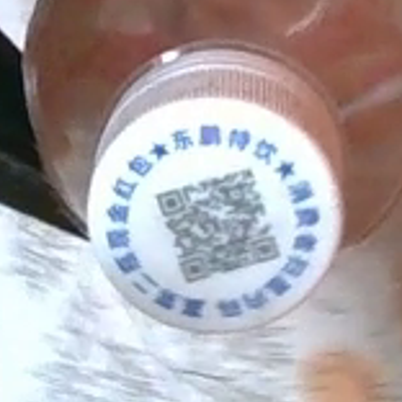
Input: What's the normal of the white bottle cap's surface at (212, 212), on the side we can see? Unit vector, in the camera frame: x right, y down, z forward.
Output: x=-0.02, y=0.44, z=-0.90
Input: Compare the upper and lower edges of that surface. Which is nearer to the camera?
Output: upper
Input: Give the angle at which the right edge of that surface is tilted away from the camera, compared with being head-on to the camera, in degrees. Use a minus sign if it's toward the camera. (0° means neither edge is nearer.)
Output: 0
